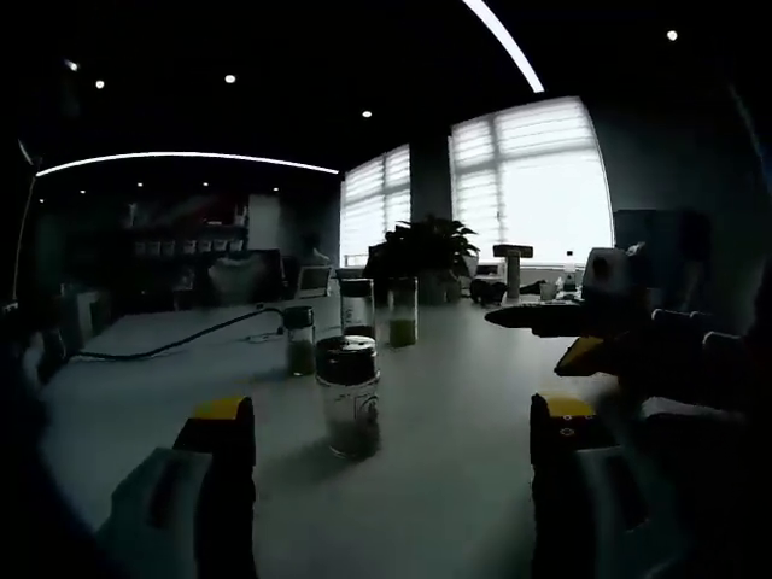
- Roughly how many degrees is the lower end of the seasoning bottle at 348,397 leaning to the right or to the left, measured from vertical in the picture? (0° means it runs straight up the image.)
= 5° to the right
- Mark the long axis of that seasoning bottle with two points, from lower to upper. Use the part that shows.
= 355,458 and 343,335
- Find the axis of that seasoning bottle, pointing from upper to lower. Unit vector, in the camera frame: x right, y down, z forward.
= [0.02, 1.00, 0.05]
